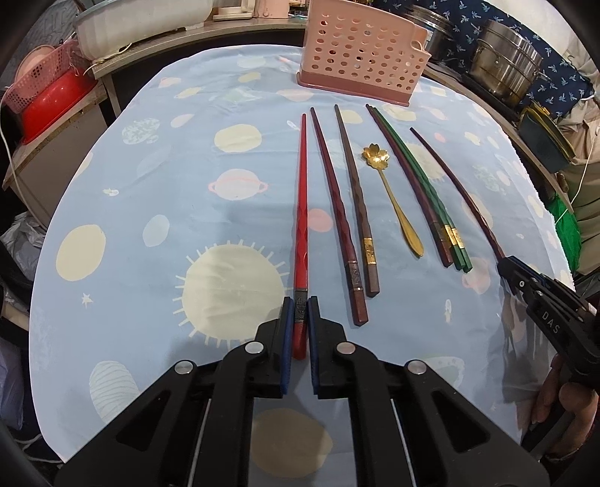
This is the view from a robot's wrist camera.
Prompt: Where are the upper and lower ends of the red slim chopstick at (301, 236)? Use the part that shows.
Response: (304, 114) and (299, 359)

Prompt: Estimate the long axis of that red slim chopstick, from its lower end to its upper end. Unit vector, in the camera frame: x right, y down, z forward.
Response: x=0.02, y=-0.86, z=0.51

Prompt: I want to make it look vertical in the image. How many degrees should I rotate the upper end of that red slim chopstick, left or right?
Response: turn it left by 1 deg

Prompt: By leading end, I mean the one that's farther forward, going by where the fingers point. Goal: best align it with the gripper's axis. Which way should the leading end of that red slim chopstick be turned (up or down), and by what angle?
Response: turn it down by 44 deg

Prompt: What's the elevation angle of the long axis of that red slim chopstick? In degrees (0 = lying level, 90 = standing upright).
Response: 1 deg

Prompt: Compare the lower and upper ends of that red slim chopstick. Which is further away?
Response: the upper end

